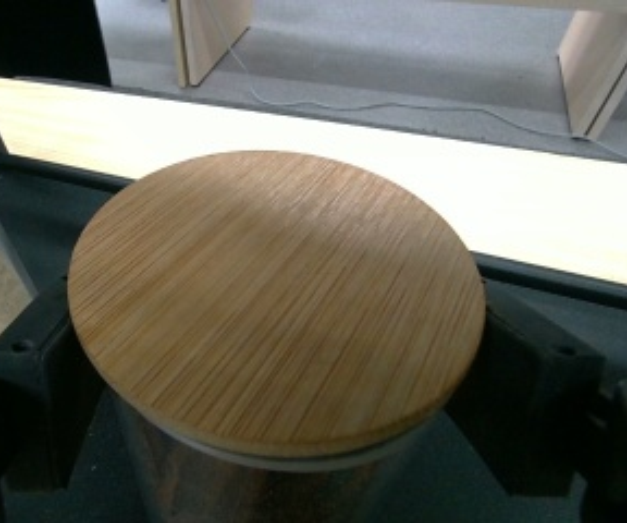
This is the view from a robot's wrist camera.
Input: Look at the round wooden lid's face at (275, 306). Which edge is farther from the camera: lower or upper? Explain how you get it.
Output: Normal (right, down, forward): (0.14, -0.69, -0.71)
Result: Upper
